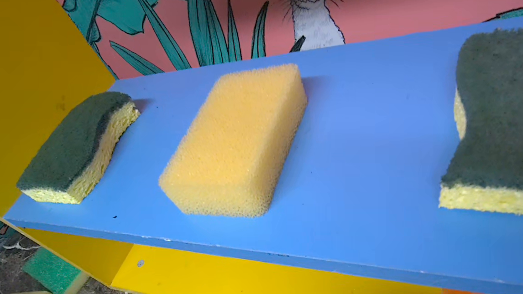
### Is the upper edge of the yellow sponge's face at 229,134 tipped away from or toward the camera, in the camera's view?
away from the camera

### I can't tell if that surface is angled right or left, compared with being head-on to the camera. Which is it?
left

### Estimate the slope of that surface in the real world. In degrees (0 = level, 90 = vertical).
1 deg

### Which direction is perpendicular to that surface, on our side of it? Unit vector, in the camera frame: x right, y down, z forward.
x=-0.35, y=-0.74, z=-0.57

